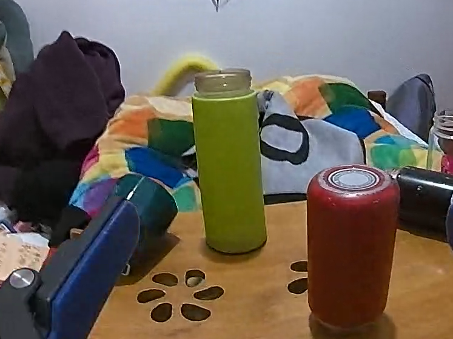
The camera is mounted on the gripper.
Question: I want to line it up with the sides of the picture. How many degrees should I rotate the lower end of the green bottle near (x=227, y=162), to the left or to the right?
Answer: turn it 6° left

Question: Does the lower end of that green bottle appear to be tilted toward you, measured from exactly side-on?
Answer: nope

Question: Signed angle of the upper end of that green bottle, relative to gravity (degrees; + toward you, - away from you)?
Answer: -1

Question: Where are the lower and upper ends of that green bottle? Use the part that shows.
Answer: (x=239, y=253) and (x=219, y=70)

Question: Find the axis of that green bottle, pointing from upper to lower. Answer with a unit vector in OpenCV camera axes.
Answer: (0.10, 0.92, 0.37)

